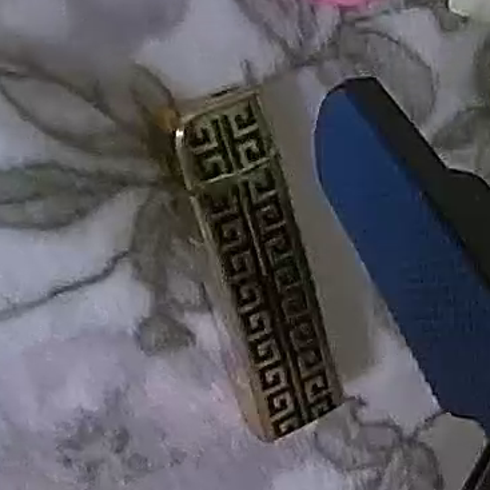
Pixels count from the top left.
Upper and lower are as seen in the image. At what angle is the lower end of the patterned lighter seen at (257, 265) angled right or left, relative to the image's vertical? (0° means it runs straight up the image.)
right by 15 degrees

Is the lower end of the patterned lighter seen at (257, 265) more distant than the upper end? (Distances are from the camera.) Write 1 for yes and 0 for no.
1

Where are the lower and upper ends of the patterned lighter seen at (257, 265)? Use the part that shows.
(300, 432) and (209, 97)

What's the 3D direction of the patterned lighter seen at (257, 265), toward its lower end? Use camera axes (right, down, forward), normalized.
x=0.27, y=0.90, z=0.33

